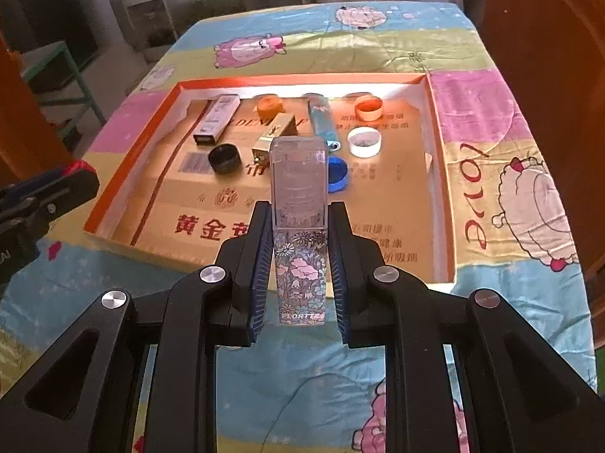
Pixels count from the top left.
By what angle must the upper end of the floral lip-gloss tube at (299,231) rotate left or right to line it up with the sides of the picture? Turn it left by 1°
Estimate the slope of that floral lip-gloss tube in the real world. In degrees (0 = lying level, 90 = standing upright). 41°
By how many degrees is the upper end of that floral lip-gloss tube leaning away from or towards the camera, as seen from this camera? Towards the camera by 12°
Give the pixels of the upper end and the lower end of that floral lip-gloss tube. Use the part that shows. (300,136) and (299,325)
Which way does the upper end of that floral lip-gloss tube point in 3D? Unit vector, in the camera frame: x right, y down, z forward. (0.01, -0.99, -0.17)
